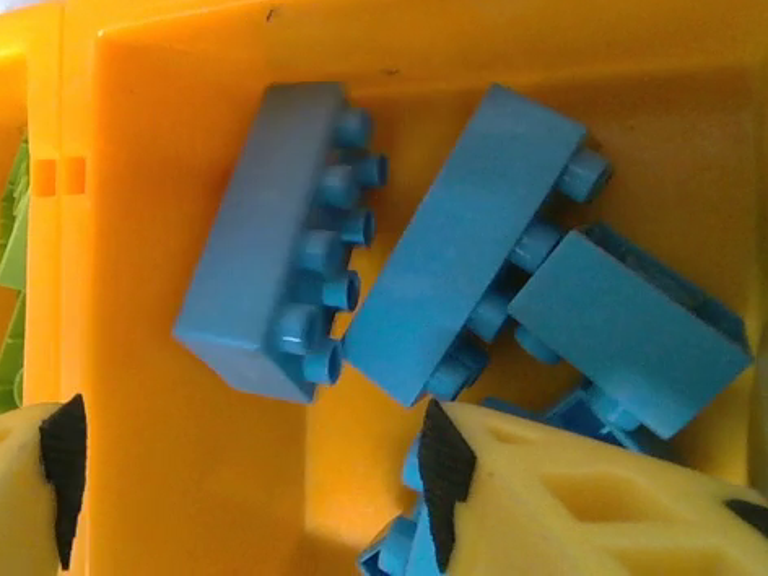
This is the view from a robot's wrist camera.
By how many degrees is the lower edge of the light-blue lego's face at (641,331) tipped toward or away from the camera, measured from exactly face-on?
10° away
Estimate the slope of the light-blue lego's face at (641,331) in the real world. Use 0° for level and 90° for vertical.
1°
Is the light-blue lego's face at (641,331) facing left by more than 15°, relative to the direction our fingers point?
yes
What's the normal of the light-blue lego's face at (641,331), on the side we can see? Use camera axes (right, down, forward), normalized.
[-0.37, 0.12, -0.92]
